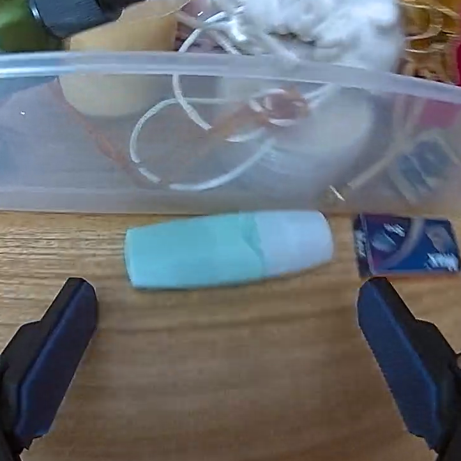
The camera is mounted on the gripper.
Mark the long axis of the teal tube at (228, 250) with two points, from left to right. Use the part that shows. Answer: (124, 262) and (332, 235)
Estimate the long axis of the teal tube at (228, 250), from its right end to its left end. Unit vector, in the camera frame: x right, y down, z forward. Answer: (-0.97, 0.12, -0.22)
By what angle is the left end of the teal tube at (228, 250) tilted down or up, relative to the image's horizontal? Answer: 7° down
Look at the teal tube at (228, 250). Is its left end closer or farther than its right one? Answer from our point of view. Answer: Closer
